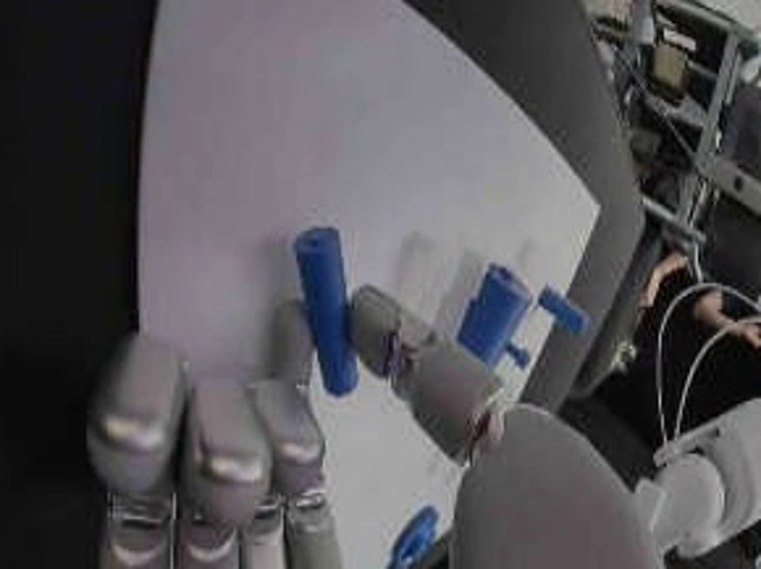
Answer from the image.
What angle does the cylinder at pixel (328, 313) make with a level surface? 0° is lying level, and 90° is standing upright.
0 deg
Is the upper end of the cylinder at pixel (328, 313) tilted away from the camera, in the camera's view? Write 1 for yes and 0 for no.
0
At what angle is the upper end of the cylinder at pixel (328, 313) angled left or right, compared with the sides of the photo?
left by 10 deg
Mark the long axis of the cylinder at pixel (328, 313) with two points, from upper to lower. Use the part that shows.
(313, 228) and (343, 396)
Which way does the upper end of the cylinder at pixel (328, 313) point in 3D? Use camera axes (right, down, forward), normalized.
[-0.07, -0.80, -0.59]
